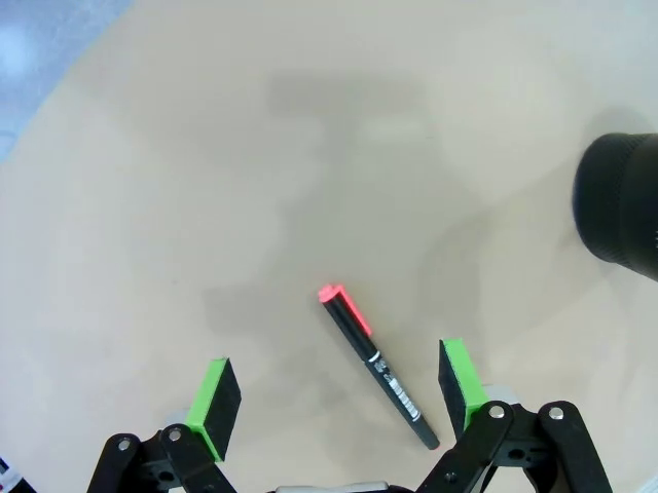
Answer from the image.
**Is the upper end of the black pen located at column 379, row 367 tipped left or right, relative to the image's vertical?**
left

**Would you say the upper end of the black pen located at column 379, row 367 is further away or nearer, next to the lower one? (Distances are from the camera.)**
nearer

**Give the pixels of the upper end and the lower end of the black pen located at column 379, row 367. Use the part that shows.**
column 325, row 286 and column 434, row 448

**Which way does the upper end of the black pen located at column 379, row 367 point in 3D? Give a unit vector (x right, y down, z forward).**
[-0.53, -0.84, -0.12]

